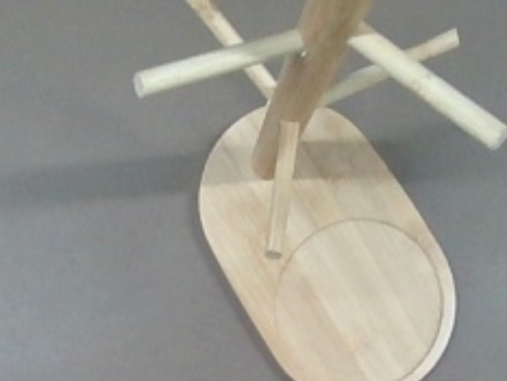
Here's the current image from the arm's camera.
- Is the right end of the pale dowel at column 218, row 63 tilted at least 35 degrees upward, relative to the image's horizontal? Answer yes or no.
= No.
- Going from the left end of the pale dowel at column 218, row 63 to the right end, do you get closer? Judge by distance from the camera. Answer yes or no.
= No.
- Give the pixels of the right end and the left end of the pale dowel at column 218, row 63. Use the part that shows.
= column 303, row 39 and column 135, row 86
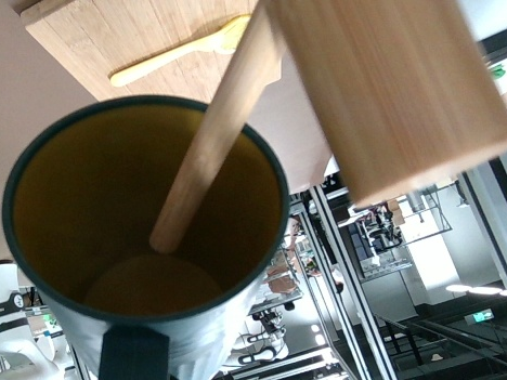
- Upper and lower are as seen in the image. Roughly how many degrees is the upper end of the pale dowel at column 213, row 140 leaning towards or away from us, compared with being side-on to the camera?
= Towards by 43 degrees.
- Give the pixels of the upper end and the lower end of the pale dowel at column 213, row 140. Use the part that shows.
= column 279, row 7 and column 158, row 251
